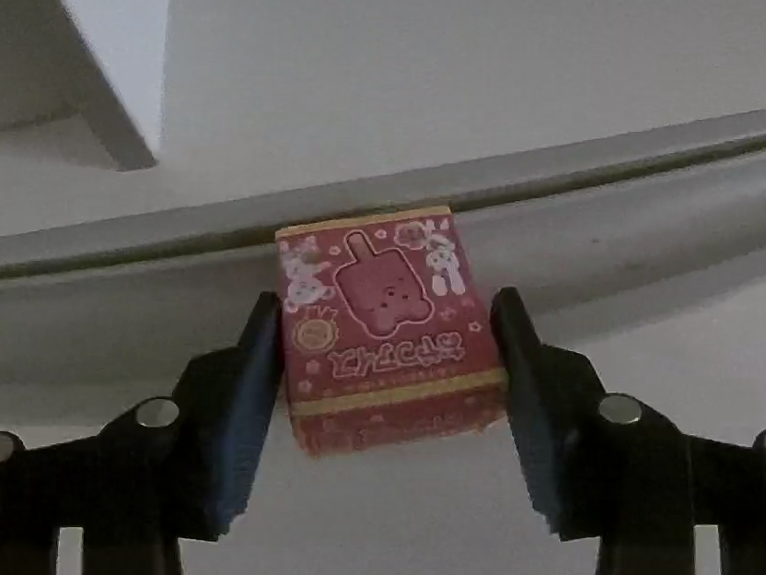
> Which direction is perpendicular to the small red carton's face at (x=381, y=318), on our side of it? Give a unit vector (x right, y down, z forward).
x=-0.02, y=-0.51, z=-0.86
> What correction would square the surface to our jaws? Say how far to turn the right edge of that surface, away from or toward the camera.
Turn it 2° away from the camera
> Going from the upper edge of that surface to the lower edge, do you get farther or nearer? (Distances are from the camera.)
Nearer
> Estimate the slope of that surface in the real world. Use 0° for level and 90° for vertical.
13°
